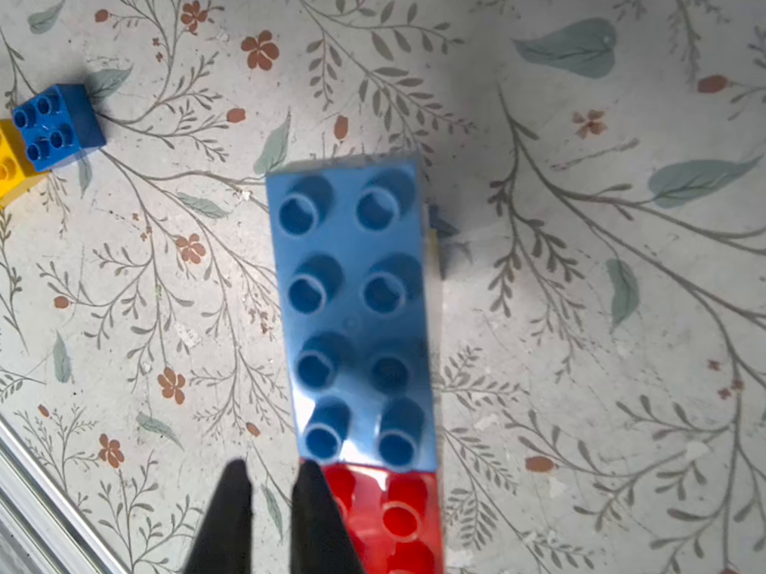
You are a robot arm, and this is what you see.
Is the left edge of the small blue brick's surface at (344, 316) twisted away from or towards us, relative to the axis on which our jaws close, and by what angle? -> 16° away
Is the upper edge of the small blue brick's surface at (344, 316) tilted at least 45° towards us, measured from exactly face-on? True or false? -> false
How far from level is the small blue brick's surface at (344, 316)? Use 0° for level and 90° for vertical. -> 3°
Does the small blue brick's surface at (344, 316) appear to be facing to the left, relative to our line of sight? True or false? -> true
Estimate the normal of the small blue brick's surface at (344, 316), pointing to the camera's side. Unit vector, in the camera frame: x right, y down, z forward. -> (-0.08, 0.33, -0.94)
